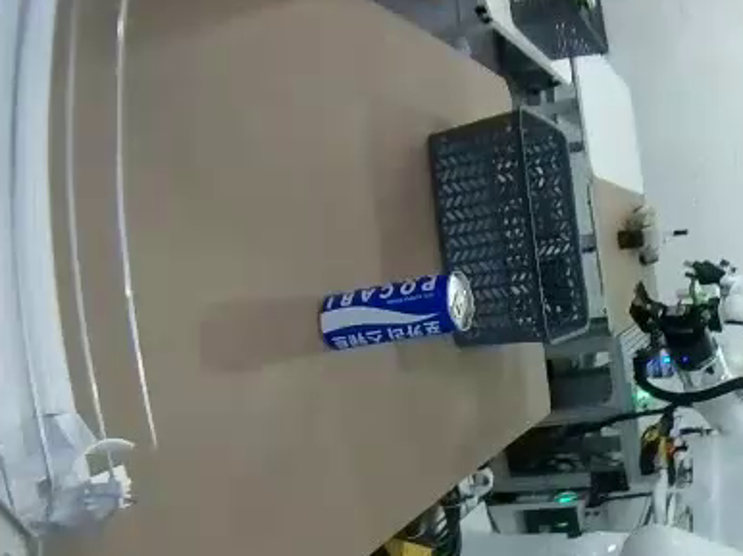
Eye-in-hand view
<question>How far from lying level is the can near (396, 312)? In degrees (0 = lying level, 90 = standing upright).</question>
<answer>87°</answer>
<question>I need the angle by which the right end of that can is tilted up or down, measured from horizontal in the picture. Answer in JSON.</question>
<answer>{"direction": "up", "degrees": 8}</answer>
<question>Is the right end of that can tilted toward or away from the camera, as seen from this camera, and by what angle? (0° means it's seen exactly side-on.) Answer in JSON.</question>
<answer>{"direction": "toward", "degrees": 31}</answer>
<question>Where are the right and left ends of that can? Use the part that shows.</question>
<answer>(473, 302) and (320, 323)</answer>
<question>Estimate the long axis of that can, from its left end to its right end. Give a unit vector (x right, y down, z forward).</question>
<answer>x=0.83, y=-0.13, z=-0.53</answer>
